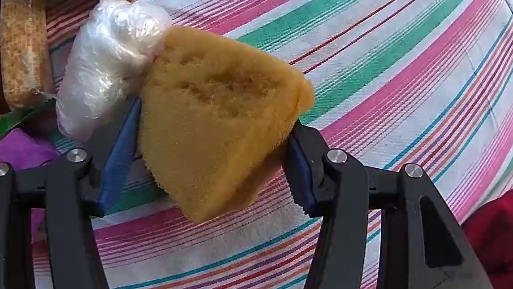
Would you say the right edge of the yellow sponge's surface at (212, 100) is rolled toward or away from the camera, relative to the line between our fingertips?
toward
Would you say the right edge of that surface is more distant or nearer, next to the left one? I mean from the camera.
nearer
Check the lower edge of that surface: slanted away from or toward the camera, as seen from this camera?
toward
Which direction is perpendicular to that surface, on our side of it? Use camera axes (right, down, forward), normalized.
[-0.20, -0.10, -0.98]
